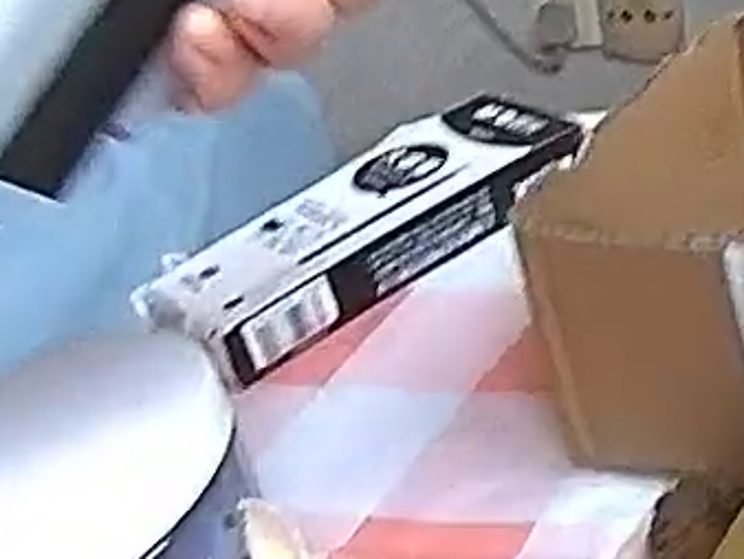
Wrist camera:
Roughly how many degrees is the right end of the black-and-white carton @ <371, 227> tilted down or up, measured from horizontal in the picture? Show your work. Ends: right <579, 101>; left <170, 362>
Result: Up by 32°.
